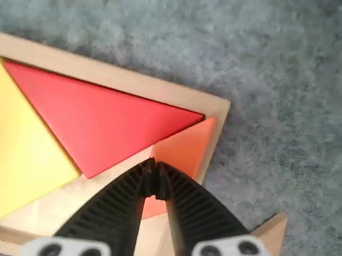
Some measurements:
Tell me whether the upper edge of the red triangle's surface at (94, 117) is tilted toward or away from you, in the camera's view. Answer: toward me
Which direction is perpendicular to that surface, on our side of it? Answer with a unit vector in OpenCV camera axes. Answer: (0.00, 0.28, -0.96)
